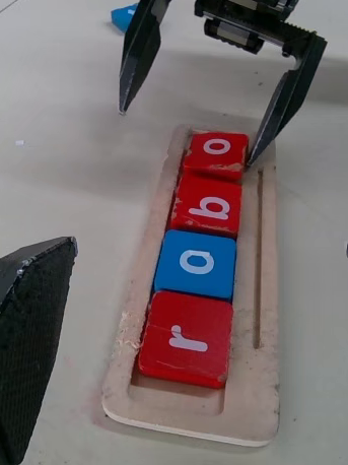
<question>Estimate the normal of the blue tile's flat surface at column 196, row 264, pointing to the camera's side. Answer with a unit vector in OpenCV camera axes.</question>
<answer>x=0.03, y=-0.65, z=-0.76</answer>
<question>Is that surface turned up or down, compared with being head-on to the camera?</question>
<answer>Up.</answer>
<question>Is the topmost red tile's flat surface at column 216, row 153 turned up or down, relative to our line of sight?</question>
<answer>Up.</answer>
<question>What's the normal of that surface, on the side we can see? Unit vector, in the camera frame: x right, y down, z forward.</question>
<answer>x=-0.05, y=-0.57, z=-0.82</answer>
